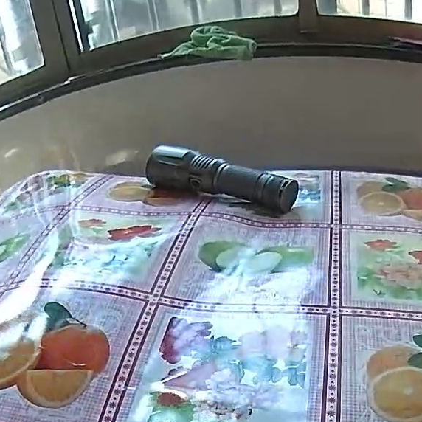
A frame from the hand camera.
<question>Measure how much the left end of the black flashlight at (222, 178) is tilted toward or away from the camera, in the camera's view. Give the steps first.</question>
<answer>Ends: left (146, 163); right (296, 198)
Axis, right to left (right, down, forward): x=-0.84, y=-0.26, z=0.48
Result: Away from the camera by 29°</answer>
